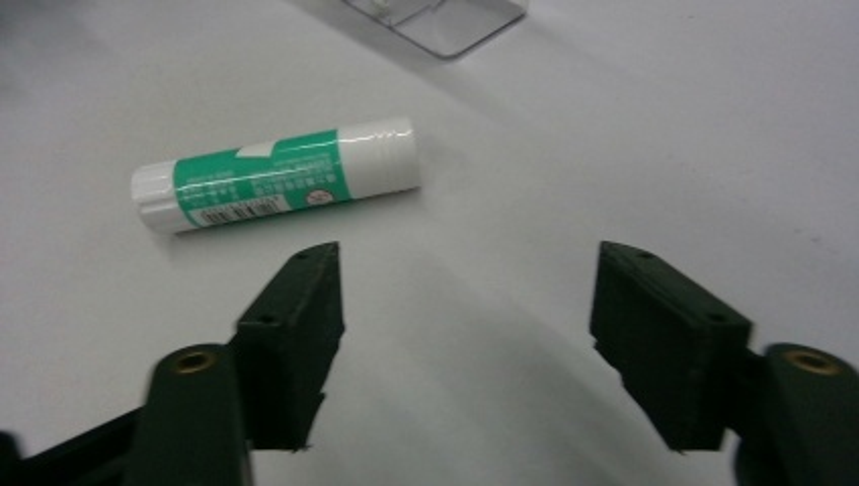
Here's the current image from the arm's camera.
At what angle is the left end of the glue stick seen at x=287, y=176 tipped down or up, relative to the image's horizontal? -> Down by 12°.
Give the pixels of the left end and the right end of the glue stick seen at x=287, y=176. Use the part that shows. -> x=135, y=207 and x=417, y=149
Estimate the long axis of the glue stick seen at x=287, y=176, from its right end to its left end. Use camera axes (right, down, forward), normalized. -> [-0.98, 0.21, -0.03]
